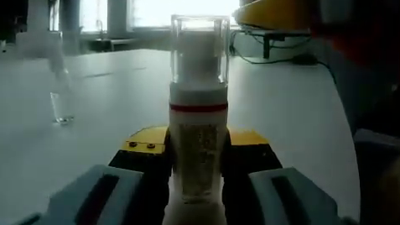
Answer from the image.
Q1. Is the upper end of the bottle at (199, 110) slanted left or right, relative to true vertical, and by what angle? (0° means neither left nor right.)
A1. 0°

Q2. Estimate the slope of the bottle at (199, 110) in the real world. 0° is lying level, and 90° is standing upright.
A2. 84°

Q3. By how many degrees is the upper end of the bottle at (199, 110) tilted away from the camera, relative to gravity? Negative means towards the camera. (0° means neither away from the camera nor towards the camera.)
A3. 6

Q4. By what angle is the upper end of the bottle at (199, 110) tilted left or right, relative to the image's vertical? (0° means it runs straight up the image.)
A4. 0°

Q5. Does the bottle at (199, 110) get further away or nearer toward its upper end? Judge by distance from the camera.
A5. Nearer

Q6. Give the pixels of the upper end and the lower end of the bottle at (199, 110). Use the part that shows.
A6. (198, 15) and (197, 203)

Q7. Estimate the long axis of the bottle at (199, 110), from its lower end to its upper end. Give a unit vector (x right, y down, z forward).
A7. [0.00, -0.94, -0.33]

